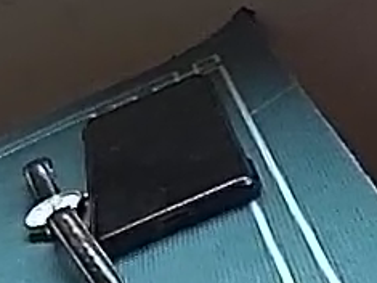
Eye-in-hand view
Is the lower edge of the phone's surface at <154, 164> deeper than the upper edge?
No
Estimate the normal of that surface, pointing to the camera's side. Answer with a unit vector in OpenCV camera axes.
(-0.36, -0.87, -0.35)
